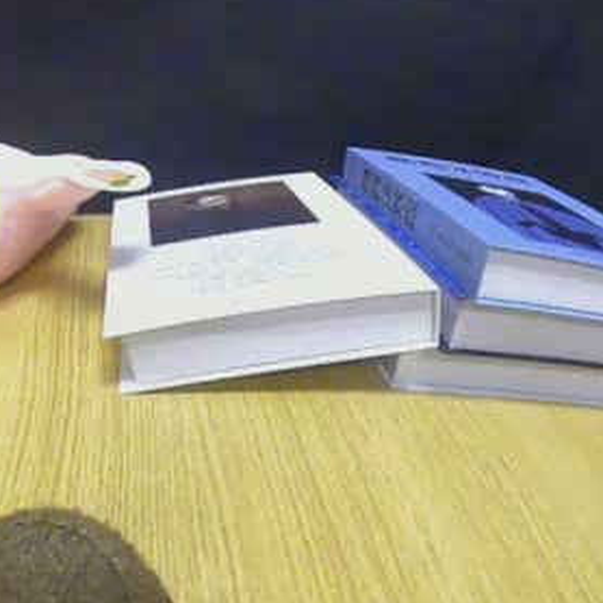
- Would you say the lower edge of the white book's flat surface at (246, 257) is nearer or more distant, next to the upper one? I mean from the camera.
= Nearer
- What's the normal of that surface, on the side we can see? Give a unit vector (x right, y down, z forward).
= [-0.08, -0.89, -0.45]
